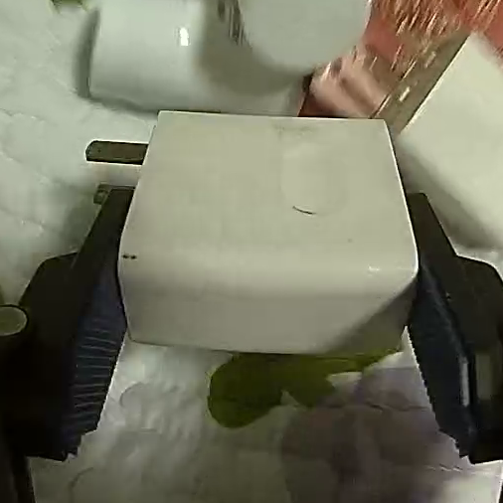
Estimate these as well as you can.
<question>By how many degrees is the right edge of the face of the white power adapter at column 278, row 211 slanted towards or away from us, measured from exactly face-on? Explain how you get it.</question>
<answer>Normal (right, down, forward): (0.01, -0.63, -0.77)
Result: Away by 3°.</answer>
